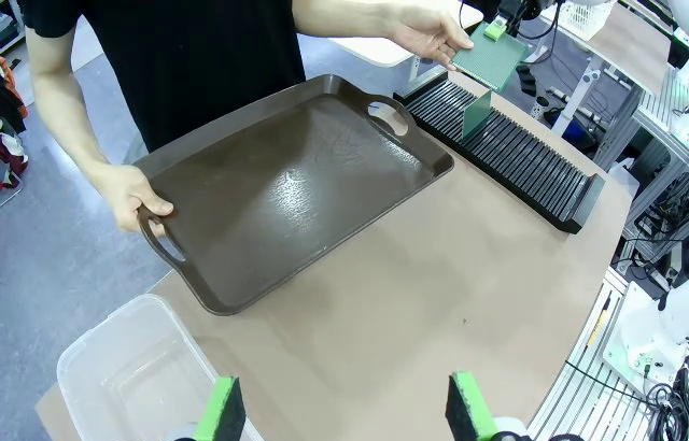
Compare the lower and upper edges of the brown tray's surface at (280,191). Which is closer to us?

lower

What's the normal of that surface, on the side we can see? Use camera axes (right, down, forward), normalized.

[0.09, -0.59, -0.80]

